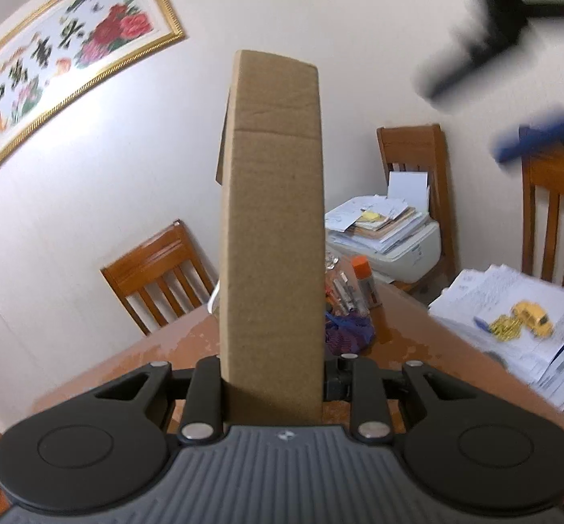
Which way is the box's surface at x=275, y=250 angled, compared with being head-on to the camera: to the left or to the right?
Right.
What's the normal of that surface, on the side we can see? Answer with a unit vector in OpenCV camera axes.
[0.19, -0.02, -0.98]
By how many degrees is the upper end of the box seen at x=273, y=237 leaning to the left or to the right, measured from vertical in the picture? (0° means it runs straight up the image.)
1 deg left.
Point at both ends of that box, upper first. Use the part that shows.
x=272, y=49 and x=277, y=426
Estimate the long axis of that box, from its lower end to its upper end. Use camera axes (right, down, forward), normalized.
[-0.02, -1.00, 0.01]
